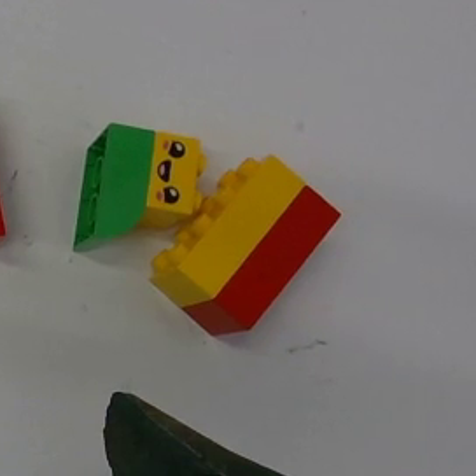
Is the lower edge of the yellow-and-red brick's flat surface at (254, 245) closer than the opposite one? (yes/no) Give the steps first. Normal (right, down, forward): x=0.45, y=-0.21, z=-0.87
Result: Yes.
